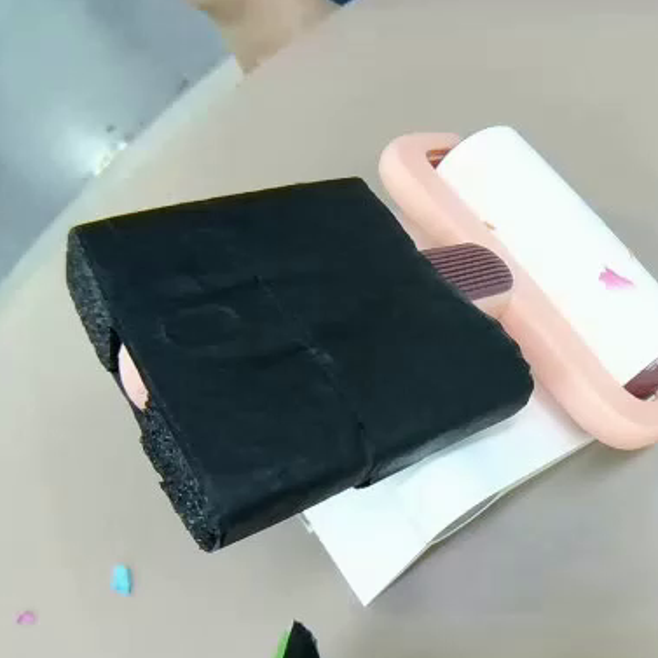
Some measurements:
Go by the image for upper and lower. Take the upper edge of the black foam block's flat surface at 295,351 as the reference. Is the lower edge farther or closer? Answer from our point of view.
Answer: Closer
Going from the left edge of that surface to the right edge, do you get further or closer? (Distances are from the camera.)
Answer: Further
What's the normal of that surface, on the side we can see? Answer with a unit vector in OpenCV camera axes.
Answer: [0.27, -0.63, -0.73]
